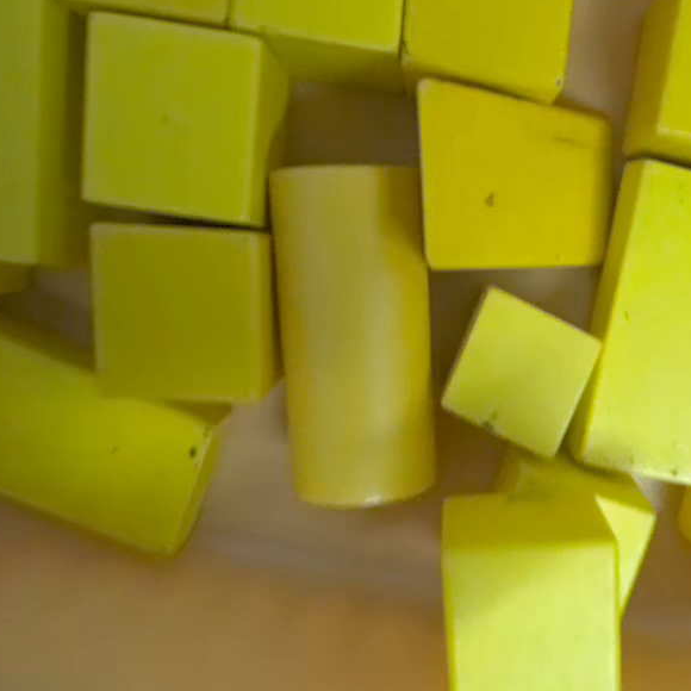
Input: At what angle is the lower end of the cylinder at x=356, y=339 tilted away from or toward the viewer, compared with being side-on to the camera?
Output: away from the viewer by 5 degrees
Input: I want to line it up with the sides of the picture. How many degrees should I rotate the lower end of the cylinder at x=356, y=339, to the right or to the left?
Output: turn it to the left by 6 degrees
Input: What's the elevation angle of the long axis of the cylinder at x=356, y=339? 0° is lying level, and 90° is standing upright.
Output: 0 degrees
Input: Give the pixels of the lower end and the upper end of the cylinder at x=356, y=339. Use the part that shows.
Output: x=373, y=505 and x=339, y=165
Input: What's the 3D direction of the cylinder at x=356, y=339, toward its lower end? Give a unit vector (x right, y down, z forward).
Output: [0.10, 0.99, 0.09]
